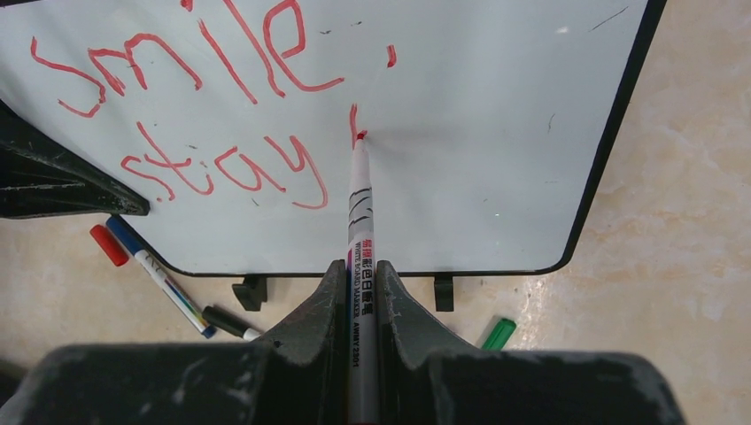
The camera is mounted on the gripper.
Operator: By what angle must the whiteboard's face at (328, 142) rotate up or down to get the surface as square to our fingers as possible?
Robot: turn it 2 degrees up
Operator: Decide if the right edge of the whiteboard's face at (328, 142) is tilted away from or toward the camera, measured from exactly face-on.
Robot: toward the camera
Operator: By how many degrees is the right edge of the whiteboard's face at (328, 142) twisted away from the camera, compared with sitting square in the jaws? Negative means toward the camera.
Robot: -7
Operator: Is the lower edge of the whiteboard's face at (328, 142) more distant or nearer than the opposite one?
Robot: more distant
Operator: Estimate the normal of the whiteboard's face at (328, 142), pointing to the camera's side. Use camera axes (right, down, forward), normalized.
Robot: x=-0.12, y=0.77, z=-0.62
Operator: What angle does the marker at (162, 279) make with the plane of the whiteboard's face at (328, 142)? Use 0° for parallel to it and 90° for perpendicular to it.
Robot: 33 degrees
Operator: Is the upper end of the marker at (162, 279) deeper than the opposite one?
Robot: yes
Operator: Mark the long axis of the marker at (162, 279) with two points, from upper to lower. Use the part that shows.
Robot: (109, 218) and (212, 336)
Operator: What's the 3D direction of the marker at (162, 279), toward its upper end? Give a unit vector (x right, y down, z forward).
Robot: x=-0.71, y=-0.69, z=0.14
